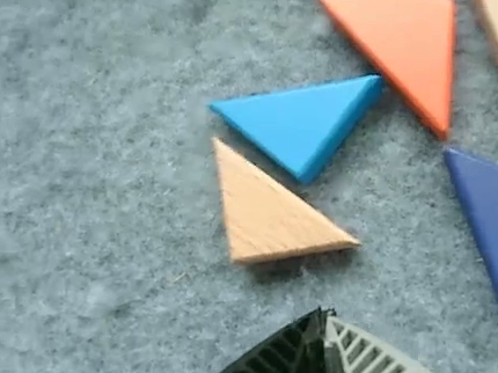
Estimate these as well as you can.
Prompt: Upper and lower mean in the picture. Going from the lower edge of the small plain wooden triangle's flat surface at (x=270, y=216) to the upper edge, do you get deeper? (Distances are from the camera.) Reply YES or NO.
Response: YES

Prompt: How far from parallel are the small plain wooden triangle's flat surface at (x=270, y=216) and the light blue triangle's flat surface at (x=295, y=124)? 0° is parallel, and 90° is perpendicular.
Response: 1 deg

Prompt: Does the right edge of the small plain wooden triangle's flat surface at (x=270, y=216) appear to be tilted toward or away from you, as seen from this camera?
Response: toward

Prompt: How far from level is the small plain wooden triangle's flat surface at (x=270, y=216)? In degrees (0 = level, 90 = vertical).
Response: 1 deg

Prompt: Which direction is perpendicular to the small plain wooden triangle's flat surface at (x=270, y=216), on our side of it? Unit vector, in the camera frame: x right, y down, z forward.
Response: (-0.33, -0.19, -0.92)

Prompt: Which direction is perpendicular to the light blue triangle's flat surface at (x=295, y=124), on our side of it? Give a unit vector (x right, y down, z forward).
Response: (-0.36, -0.20, -0.91)

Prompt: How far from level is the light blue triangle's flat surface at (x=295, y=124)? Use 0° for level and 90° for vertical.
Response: 1 deg

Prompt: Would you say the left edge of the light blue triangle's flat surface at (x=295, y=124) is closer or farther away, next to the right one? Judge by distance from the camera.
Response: farther away

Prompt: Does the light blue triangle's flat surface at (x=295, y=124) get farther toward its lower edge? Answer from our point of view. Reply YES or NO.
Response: NO

